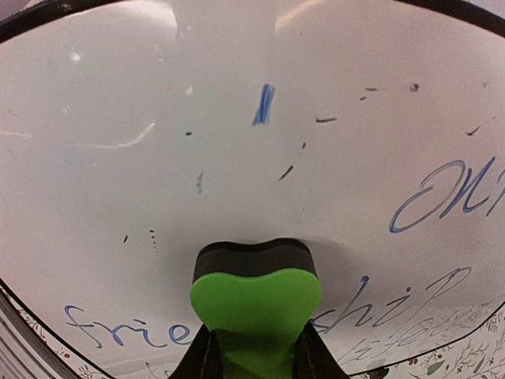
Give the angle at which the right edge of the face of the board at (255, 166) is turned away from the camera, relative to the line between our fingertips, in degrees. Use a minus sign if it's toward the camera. 3
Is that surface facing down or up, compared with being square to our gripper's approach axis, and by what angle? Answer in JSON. {"direction": "down", "degrees": 11}
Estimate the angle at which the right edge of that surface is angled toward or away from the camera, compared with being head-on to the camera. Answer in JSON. {"direction": "away", "degrees": 4}
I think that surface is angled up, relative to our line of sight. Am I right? No.
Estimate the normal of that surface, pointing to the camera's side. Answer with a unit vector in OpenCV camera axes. [0.05, 0.59, -0.81]
